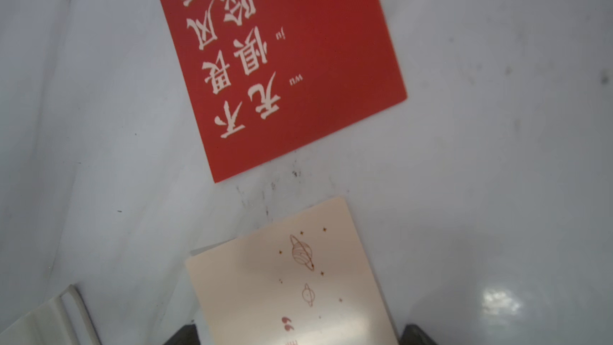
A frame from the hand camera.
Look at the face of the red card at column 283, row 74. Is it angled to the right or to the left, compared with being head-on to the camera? To the left.
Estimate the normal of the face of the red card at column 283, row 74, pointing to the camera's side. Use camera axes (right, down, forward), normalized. [-0.31, -0.02, -0.95]
